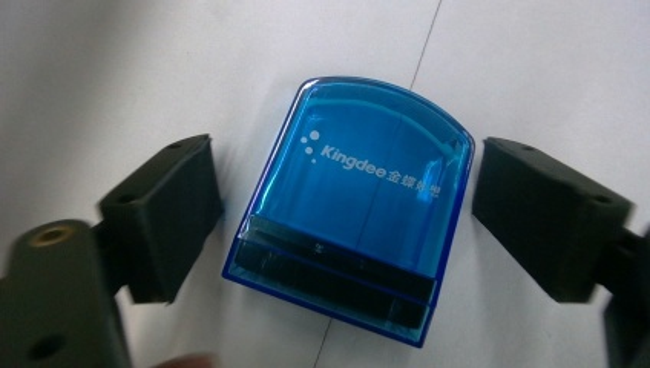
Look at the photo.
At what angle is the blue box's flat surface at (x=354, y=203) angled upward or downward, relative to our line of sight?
5° upward

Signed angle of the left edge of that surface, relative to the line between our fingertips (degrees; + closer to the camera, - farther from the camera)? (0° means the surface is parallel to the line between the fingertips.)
3

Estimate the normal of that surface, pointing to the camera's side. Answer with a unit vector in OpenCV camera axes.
(0.06, -0.15, -0.99)

